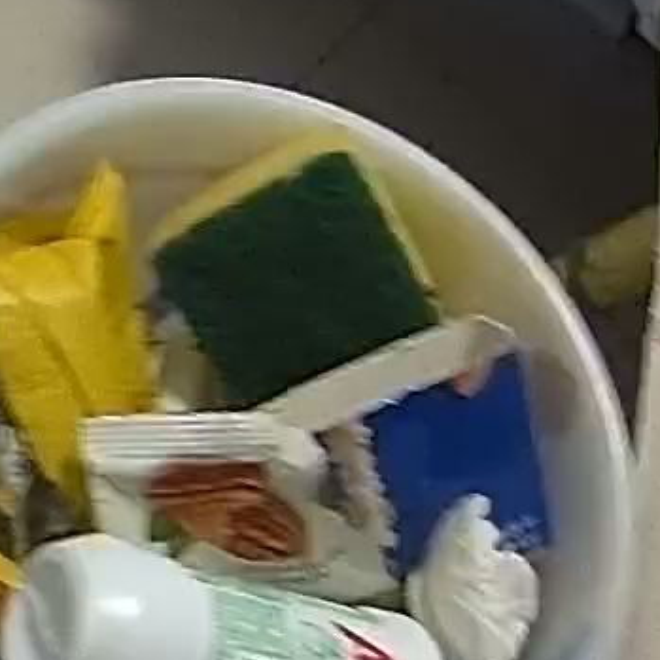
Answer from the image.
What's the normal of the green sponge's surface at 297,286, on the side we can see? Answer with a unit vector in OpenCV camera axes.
(0.01, 0.31, -0.95)

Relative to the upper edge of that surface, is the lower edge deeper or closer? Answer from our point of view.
deeper

